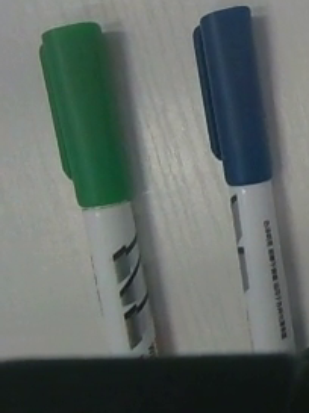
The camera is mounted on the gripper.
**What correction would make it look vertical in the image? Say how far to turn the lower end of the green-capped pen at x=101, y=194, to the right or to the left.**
Turn it left by 12 deg

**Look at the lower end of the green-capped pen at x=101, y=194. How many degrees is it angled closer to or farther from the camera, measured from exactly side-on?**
Farther by 8 deg

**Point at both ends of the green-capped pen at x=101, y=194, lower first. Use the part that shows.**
x=138, y=359 and x=65, y=24

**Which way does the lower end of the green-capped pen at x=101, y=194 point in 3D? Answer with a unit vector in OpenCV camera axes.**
[0.19, 0.97, 0.16]

